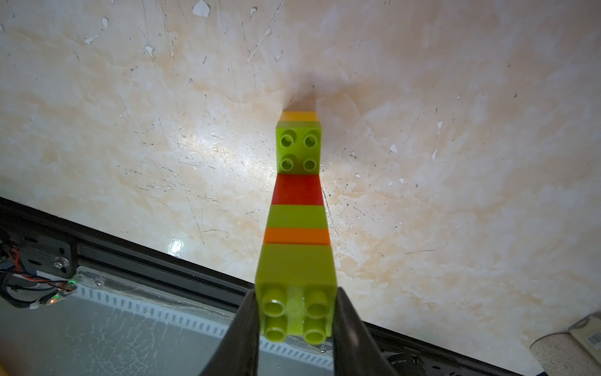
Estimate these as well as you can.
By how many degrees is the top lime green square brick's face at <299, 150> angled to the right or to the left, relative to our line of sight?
3° to the right
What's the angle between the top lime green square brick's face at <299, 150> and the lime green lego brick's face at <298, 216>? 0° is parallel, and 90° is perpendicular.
77°
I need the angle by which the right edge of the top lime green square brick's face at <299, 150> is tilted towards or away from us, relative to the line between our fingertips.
2° away from us
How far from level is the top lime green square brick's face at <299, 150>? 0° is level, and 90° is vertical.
9°
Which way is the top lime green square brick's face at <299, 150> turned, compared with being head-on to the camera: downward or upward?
downward
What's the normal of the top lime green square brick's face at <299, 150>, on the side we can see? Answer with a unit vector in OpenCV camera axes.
[0.05, 0.34, -0.94]
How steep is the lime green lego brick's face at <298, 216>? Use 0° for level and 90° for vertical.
86°
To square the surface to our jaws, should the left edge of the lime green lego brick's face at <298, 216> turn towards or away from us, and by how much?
turn it 1° towards us
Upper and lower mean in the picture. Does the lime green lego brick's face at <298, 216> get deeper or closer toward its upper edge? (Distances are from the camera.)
deeper
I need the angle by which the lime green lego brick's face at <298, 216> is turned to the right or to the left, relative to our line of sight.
1° to the left
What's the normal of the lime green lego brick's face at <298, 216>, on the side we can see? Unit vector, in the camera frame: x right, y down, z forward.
[0.00, -0.85, -0.53]
